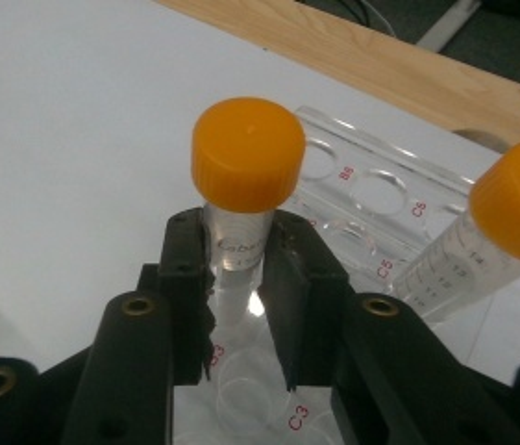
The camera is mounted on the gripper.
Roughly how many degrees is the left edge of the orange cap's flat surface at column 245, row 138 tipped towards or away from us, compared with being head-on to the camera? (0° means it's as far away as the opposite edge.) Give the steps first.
Normal (right, down, forward): x=0.11, y=-0.51, z=-0.85
Result: Towards us by 6 deg.
